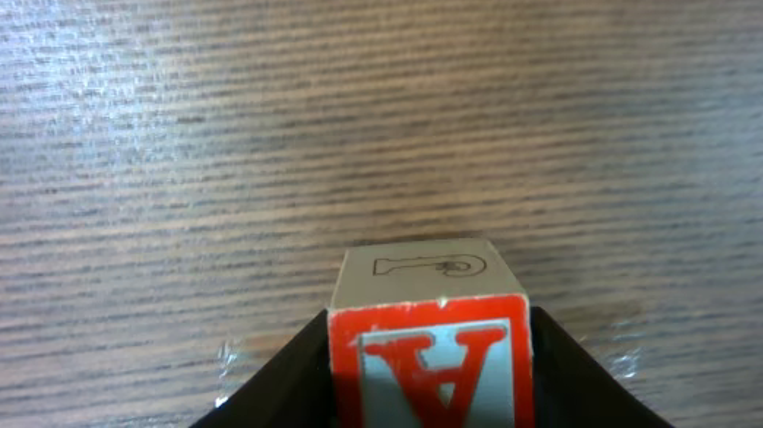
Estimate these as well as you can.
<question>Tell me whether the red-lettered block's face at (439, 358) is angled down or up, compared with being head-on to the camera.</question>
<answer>down</answer>
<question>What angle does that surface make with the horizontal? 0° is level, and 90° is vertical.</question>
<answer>3 degrees</answer>
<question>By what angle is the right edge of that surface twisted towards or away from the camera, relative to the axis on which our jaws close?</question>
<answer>3 degrees away</answer>
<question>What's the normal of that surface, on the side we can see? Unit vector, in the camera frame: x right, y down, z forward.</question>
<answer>[-0.06, 0.18, -0.98]</answer>
